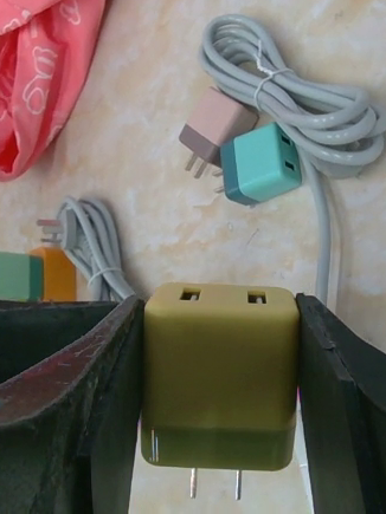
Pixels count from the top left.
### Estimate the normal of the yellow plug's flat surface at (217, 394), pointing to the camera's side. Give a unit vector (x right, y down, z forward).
[-0.11, 0.24, -0.96]

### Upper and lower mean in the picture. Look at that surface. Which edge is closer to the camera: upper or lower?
Upper.

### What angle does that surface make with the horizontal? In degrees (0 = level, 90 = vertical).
44 deg.

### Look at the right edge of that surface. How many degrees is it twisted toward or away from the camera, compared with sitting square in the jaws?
Toward by 1 deg.

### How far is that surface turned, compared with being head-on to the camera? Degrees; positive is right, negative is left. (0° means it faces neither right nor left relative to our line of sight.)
-4

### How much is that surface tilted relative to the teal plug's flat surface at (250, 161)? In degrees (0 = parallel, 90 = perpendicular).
43 deg.

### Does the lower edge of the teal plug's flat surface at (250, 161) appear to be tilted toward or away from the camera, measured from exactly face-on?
Toward.

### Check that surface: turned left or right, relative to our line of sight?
Left.

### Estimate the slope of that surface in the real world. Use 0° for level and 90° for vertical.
2 deg.

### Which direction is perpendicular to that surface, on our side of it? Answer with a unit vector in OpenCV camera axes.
[-0.67, -0.15, -0.72]

